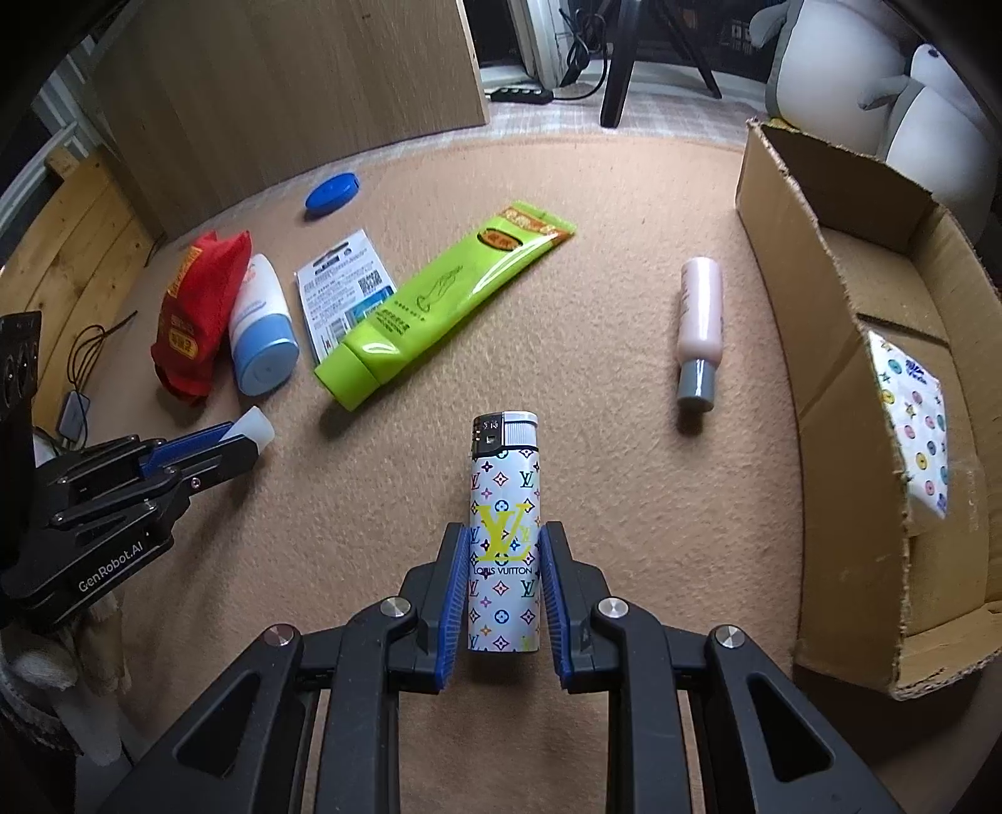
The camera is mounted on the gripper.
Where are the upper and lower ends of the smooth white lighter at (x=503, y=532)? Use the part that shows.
(x=505, y=411) and (x=502, y=652)
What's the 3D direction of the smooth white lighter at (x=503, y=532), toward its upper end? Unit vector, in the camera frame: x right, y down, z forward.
x=0.02, y=-0.89, z=0.45
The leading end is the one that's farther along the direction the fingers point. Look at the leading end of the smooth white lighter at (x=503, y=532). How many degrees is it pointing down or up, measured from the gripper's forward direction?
Up by 52 deg.
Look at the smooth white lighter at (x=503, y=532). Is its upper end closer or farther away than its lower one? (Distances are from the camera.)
Farther away.
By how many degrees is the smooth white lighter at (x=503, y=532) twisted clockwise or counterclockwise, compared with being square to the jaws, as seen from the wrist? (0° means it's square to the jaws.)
Clockwise by 1 deg.
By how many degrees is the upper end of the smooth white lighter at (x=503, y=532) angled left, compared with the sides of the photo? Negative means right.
-1
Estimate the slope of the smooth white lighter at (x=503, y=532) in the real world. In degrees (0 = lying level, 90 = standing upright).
2 deg.
